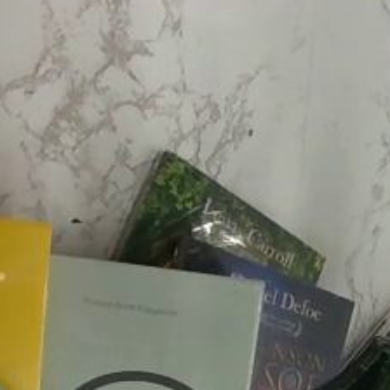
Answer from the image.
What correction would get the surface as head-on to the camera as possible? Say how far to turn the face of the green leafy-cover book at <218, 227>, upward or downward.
Turn it 2° downward.
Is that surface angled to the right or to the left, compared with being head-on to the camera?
To the right.
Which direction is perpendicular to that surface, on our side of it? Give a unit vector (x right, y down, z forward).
x=0.52, y=-0.06, z=-0.85
